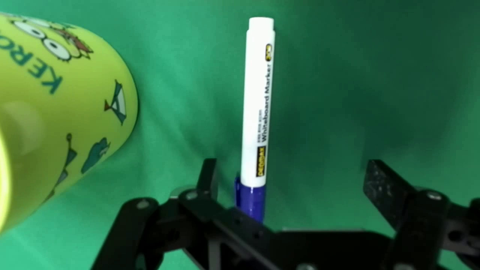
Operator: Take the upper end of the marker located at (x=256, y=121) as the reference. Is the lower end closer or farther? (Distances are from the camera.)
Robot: Farther
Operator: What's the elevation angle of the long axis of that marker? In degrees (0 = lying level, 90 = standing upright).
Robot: 0 degrees
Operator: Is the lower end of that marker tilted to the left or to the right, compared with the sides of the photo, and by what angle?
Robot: 5 degrees left
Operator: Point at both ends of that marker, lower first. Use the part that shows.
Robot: (x=247, y=221) and (x=265, y=17)
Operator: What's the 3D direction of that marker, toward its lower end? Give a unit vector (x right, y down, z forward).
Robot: x=-0.06, y=0.95, z=0.31
